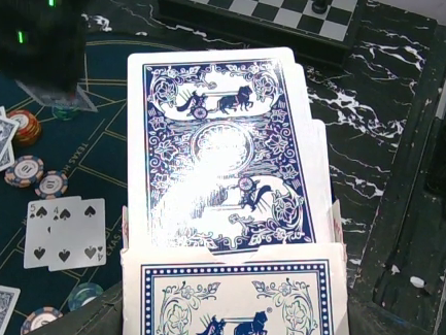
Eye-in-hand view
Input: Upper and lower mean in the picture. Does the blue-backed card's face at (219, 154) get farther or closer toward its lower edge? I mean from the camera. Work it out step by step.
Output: Normal (right, down, forward): (0.00, -0.53, -0.85)
Result: closer
